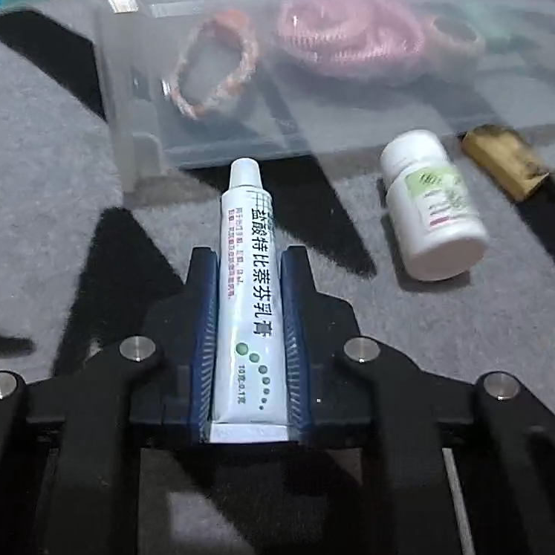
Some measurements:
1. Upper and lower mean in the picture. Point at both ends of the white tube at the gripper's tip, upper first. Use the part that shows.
[246, 158] and [252, 441]
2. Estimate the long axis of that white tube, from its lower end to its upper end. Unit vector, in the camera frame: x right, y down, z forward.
x=-0.06, y=-0.71, z=0.70
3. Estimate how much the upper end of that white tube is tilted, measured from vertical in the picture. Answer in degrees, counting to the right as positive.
-1
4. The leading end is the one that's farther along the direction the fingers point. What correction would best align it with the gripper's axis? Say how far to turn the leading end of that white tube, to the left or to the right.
turn it 1 degree right
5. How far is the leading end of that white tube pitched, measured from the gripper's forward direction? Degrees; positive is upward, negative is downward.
14
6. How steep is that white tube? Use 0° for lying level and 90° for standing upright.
16 degrees
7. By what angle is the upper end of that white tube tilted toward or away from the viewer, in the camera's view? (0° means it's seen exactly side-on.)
47 degrees away
